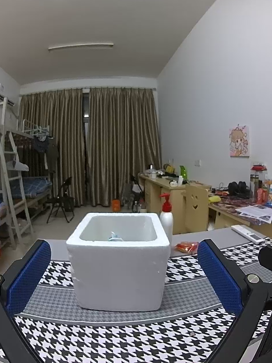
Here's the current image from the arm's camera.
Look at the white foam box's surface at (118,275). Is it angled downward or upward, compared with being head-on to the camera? down
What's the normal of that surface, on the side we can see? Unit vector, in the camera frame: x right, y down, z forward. x=0.03, y=0.13, z=-0.99
